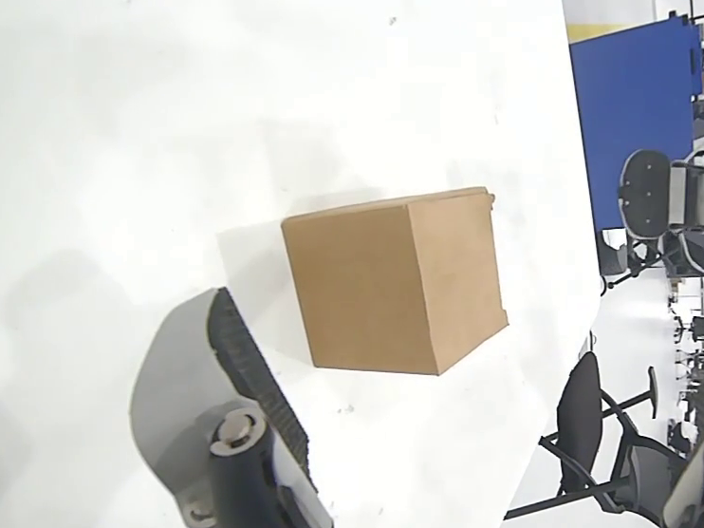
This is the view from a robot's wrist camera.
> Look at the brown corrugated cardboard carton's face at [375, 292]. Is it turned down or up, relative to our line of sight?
Down
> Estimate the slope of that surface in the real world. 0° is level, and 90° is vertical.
85°
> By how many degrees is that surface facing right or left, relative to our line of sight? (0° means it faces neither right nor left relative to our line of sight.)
36° left
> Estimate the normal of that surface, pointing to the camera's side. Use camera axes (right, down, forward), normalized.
x=-0.60, y=0.23, z=-0.77
